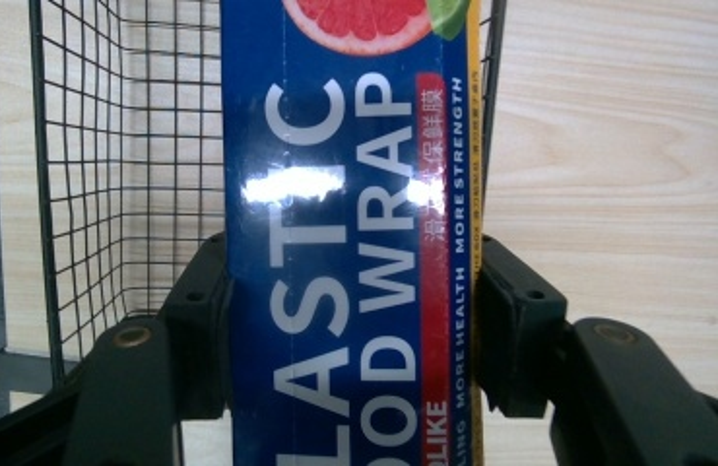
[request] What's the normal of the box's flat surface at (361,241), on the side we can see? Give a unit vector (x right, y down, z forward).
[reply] (0.08, 0.05, -1.00)
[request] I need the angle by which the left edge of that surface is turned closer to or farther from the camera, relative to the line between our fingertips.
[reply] farther from the camera by 3 degrees
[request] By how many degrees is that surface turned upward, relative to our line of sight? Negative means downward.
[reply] -4
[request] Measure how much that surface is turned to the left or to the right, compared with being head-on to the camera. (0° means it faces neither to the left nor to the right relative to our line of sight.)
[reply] to the right by 5 degrees
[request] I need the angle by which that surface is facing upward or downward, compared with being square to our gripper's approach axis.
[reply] upward by 15 degrees
